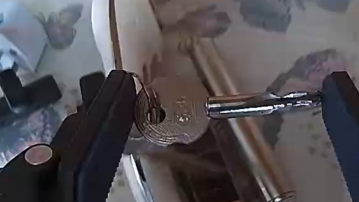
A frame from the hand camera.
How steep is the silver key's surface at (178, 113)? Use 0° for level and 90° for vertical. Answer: 13°
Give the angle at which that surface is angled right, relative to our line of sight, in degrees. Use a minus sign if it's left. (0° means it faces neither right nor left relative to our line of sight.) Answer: -3
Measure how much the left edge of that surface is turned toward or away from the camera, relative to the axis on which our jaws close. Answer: toward by 4°
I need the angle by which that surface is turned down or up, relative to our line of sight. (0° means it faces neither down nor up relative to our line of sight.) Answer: up by 18°
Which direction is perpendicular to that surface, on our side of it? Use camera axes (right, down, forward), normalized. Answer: (-0.04, -0.33, -0.94)
